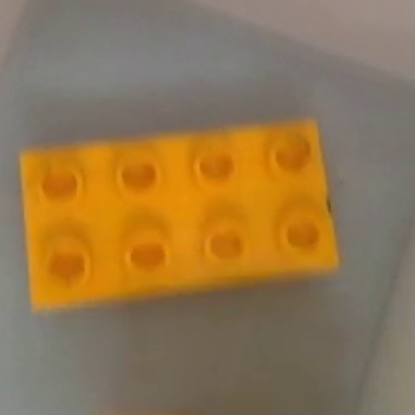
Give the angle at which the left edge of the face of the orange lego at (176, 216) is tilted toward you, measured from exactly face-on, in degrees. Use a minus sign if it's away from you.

4

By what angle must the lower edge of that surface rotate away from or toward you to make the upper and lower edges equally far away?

Turn it 2 deg away from me

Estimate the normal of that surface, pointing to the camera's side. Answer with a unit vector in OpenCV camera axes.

(0.11, -0.04, -0.99)

